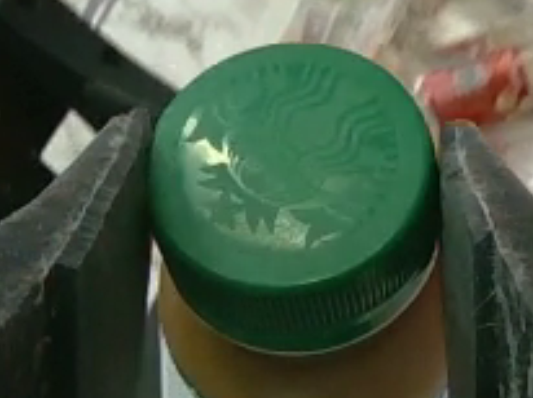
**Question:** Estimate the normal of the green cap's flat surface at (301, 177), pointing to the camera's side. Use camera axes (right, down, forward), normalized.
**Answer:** [-0.17, -0.49, -0.85]

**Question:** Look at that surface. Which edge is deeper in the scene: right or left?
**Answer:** the left edge

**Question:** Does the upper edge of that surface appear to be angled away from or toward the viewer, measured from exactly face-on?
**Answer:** away from the viewer

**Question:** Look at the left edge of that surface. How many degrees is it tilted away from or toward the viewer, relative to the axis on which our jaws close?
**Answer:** 5 deg away from the viewer

